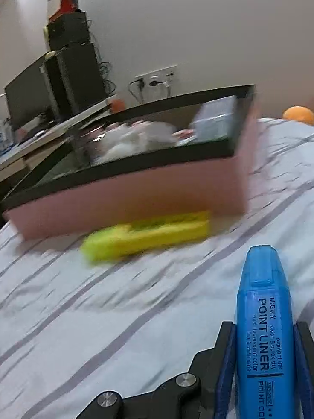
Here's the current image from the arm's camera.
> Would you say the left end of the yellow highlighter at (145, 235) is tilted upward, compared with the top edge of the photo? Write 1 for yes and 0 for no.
0
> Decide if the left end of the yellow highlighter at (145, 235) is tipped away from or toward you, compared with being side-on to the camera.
Away.
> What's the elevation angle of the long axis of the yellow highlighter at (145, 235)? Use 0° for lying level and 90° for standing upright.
1°.
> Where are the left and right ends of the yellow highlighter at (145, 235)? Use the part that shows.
(81, 251) and (210, 222)
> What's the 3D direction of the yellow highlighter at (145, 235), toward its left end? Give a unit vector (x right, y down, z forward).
[-0.93, 0.20, 0.29]
